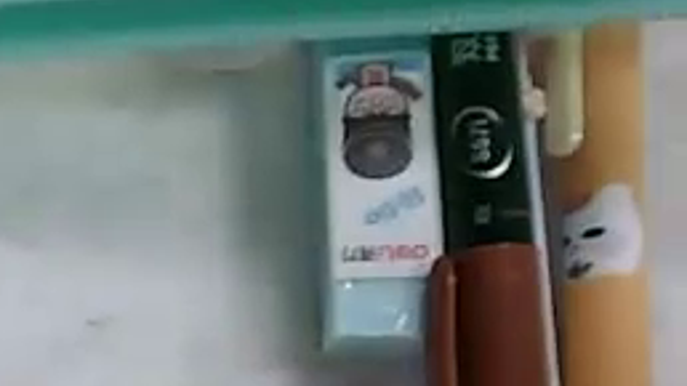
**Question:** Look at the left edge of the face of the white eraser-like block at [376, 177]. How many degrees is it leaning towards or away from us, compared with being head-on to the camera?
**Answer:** towards by 6°

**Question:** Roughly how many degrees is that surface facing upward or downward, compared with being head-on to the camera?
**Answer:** up by 23°

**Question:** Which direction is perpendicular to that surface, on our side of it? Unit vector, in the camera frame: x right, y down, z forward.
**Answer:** x=0.08, y=-0.37, z=-0.92

